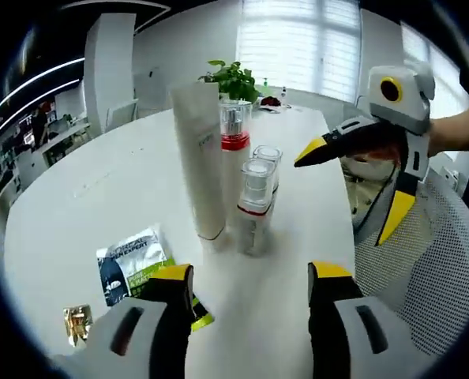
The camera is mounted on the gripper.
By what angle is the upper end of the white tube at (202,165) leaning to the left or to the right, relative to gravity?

left by 2 degrees

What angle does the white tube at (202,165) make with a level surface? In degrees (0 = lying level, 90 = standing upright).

88 degrees

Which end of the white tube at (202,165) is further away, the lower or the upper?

lower

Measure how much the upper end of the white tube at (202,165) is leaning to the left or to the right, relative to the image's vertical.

left by 7 degrees

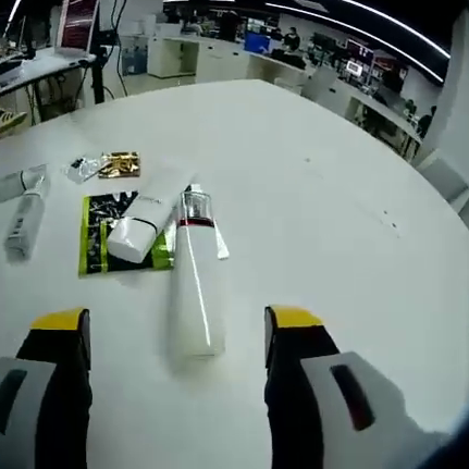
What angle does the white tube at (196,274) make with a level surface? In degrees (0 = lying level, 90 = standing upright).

1 degree

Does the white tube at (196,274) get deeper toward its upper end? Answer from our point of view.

yes

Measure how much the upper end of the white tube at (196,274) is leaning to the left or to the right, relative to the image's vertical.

left by 3 degrees

